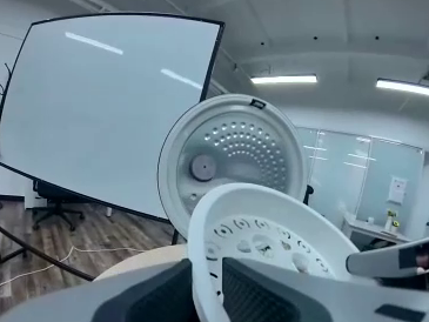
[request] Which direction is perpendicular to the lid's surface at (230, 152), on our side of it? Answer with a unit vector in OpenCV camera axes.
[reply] [0.30, -0.02, -0.95]
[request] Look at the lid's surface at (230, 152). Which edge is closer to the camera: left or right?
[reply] The left edge
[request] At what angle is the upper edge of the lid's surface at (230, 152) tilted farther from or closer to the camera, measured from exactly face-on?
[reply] Farther from the camera by 4 degrees
